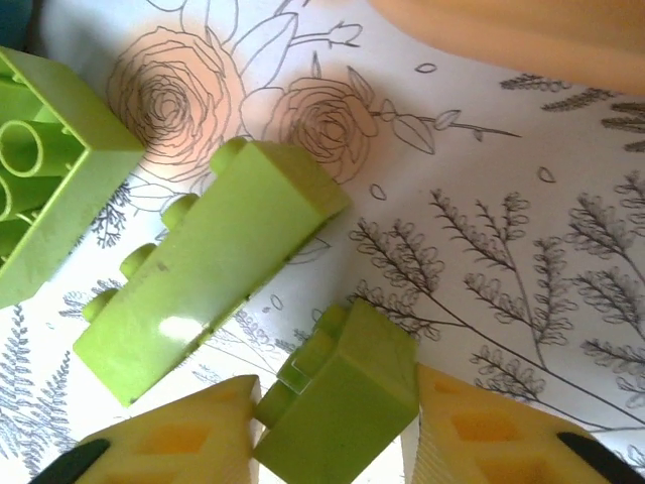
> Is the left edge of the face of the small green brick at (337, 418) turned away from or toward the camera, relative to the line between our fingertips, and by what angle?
away from the camera by 7 deg
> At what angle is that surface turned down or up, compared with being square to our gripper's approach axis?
up by 12 deg
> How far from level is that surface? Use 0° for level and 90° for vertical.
6 deg
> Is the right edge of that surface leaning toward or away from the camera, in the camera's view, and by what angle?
toward the camera by 6 deg
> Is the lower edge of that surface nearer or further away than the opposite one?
further away
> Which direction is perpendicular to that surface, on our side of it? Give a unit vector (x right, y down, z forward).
(-0.12, 0.22, -0.97)
